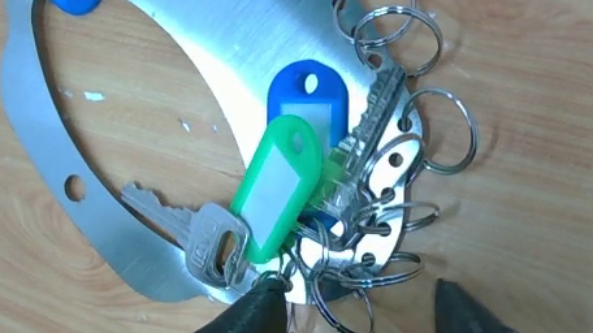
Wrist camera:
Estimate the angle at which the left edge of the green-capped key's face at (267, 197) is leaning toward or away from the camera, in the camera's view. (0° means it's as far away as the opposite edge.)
away from the camera by 50°
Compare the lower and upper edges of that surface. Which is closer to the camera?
the upper edge
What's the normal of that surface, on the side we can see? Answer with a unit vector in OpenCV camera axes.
[-0.72, 0.14, -0.68]
